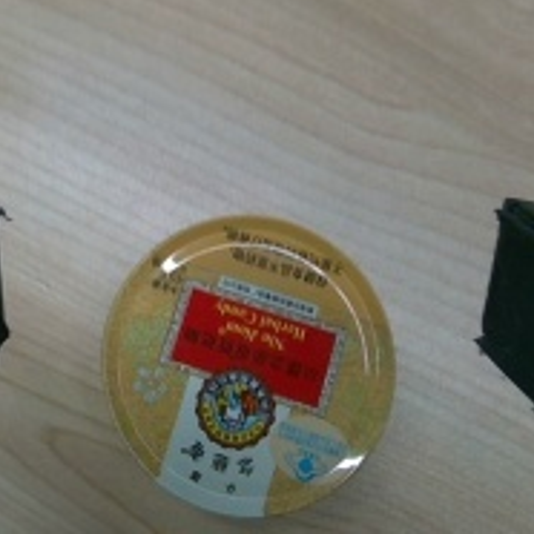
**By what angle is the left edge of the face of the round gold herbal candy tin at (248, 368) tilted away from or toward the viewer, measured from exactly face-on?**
5 deg toward.

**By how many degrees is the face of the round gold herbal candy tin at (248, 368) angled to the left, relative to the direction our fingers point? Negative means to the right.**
1

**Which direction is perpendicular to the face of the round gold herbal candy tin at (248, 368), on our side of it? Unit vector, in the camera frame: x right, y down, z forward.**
(0.11, -0.11, -0.99)

